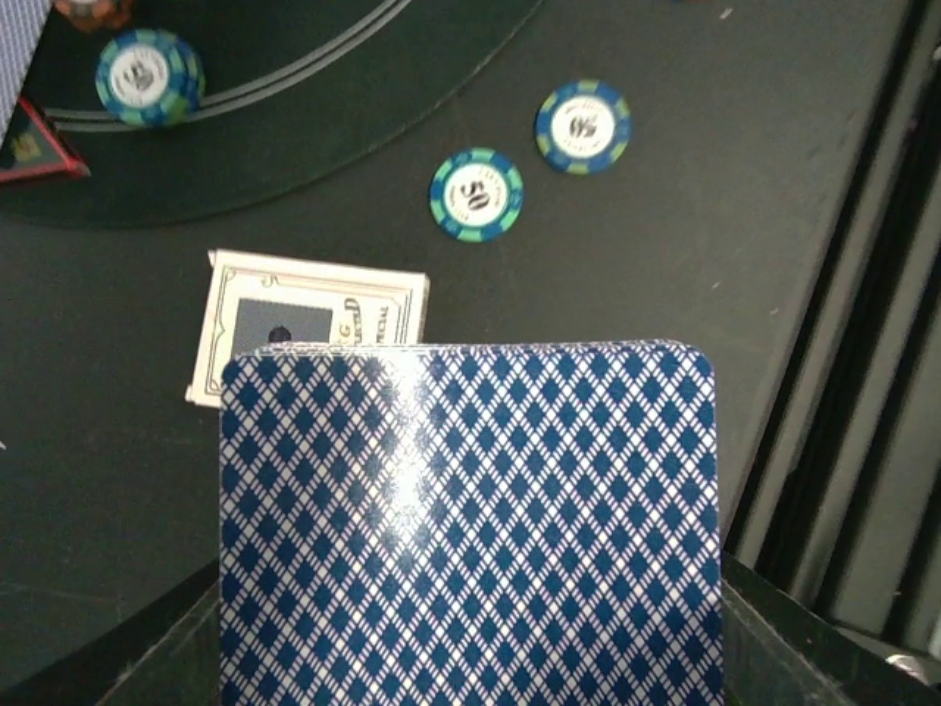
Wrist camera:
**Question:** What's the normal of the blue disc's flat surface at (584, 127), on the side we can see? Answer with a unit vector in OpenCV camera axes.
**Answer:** (-0.06, -0.04, -1.00)

